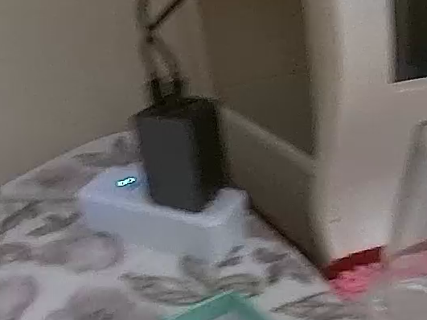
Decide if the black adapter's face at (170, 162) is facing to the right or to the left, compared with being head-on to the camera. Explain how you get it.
Normal (right, down, forward): (-0.40, 0.43, -0.81)
Result: to the left
